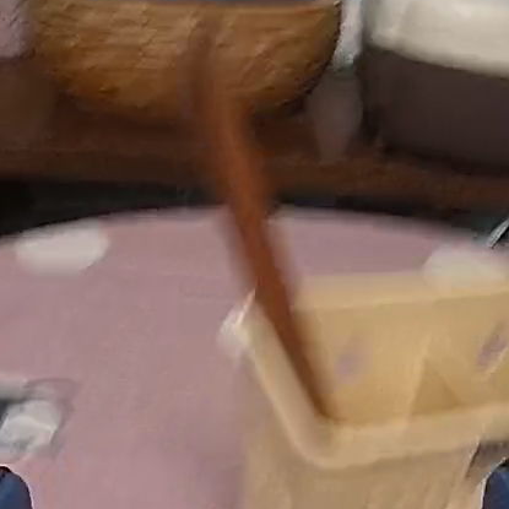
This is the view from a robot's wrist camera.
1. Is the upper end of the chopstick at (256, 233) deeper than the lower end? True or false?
false
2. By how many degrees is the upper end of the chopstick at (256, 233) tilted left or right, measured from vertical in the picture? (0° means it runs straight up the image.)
19 deg left
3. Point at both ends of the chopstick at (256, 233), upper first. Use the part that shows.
(191, 44) and (320, 423)
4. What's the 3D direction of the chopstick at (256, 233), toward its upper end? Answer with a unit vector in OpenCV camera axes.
x=-0.31, y=-0.90, z=-0.30
